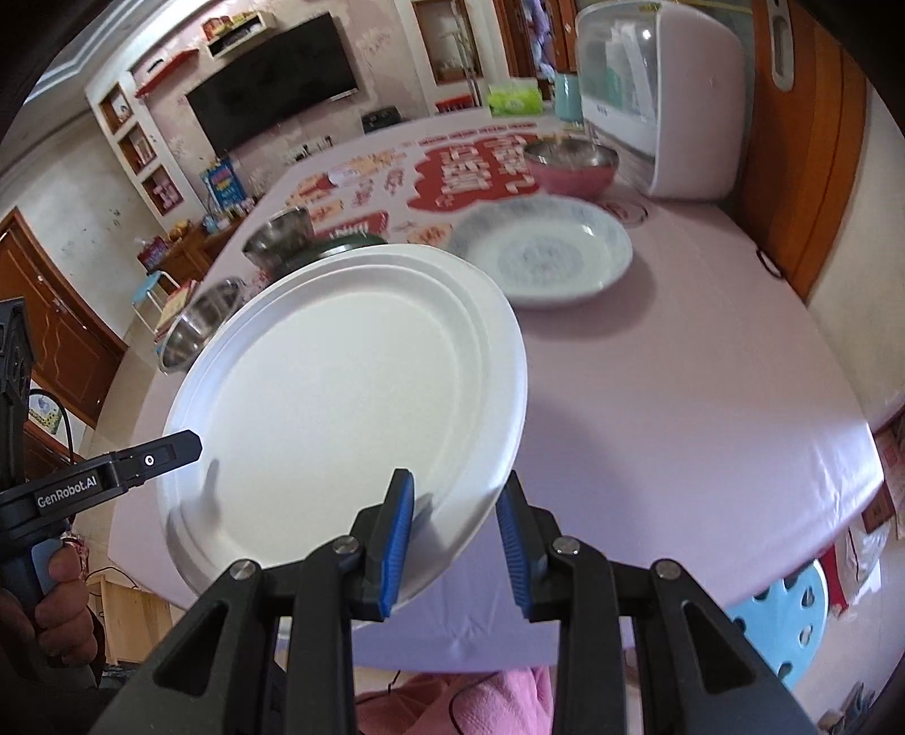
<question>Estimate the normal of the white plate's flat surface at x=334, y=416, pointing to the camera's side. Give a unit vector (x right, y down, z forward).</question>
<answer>[-0.26, -0.55, -0.79]</answer>
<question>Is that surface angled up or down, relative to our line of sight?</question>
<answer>up</answer>
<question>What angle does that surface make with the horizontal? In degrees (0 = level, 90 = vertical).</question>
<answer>3°</answer>
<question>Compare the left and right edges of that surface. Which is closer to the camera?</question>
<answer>right</answer>
